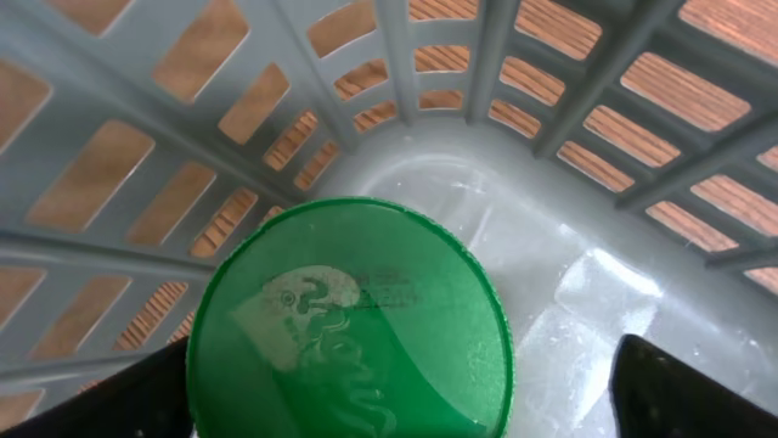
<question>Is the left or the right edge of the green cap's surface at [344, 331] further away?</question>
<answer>the left edge</answer>
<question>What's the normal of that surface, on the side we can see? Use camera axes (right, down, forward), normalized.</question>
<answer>x=-0.08, y=-0.21, z=-0.97</answer>
